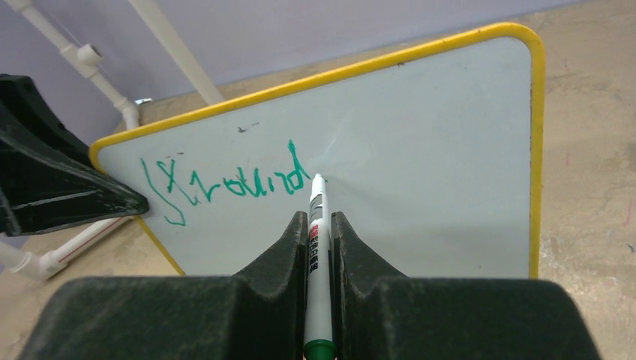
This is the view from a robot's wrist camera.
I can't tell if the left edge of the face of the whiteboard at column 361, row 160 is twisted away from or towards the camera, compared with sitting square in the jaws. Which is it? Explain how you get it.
Normal (right, down, forward): [-0.22, 0.51, -0.83]
Line between the fingertips: [1.00, 0.00, -0.02]
Result: away

